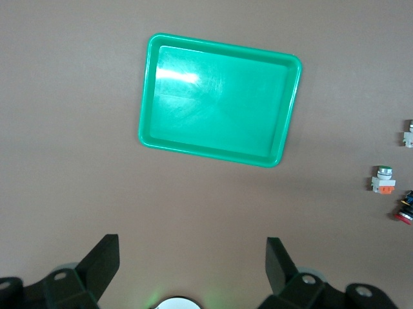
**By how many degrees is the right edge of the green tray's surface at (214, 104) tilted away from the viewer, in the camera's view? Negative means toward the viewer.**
-1

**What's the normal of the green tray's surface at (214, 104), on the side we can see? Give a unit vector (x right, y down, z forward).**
(-0.05, 0.22, -0.97)

